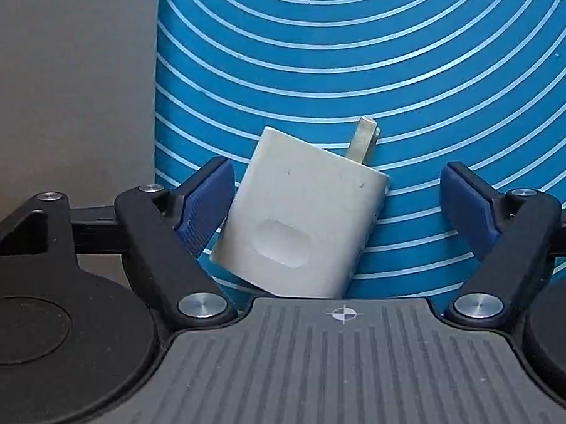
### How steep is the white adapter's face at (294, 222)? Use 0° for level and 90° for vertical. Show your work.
Normal (right, down, forward): [-0.28, 0.05, -0.96]
Up: [-0.27, 0.00, -0.96]
Result: 3 deg

